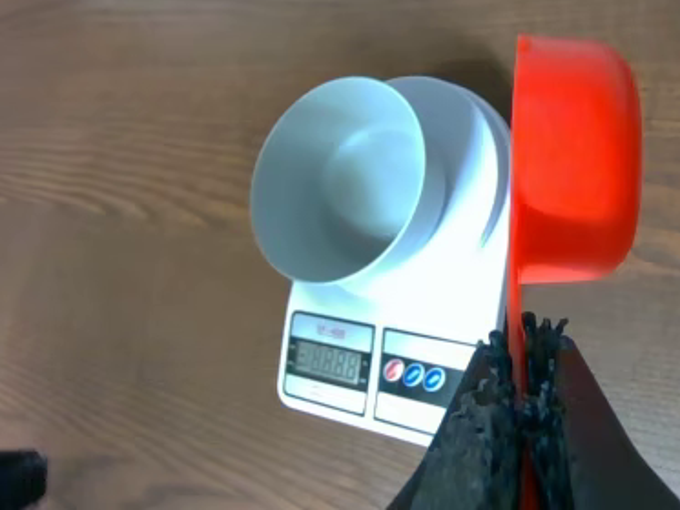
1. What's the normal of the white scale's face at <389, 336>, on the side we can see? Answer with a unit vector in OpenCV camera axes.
x=-0.63, y=-0.03, z=-0.77
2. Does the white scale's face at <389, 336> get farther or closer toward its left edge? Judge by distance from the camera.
farther
